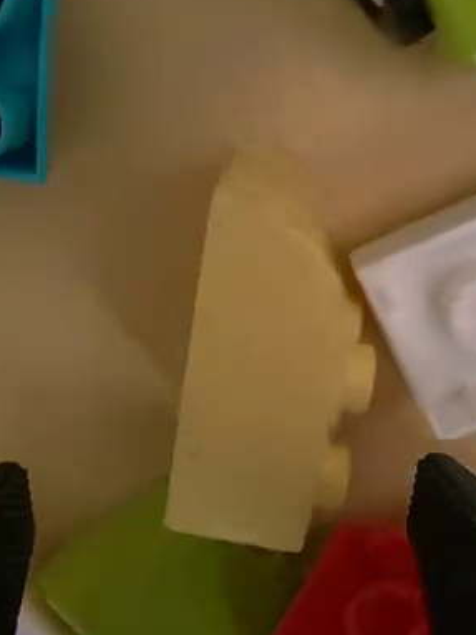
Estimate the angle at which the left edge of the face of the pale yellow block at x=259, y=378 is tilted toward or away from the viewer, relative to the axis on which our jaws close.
6 degrees away

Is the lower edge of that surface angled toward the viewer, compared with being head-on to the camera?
No

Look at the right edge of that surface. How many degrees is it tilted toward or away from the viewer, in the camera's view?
3 degrees toward

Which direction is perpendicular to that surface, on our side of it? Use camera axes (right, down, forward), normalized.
(-0.08, 0.38, -0.92)

